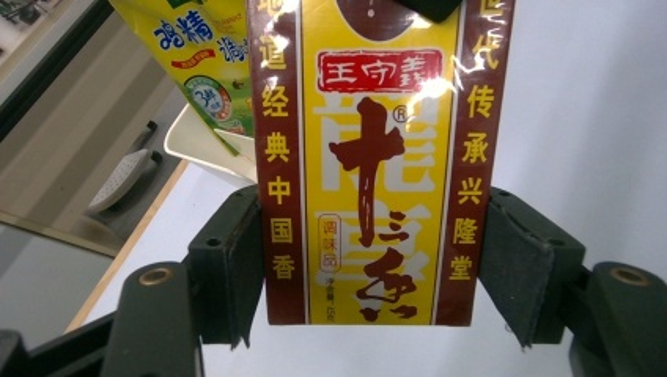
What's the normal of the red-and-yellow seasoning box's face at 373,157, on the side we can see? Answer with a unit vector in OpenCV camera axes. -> (-0.05, 0.17, -0.98)
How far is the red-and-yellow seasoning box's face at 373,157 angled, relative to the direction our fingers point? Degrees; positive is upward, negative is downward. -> 8
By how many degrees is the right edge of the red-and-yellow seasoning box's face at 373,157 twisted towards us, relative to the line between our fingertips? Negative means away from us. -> 3
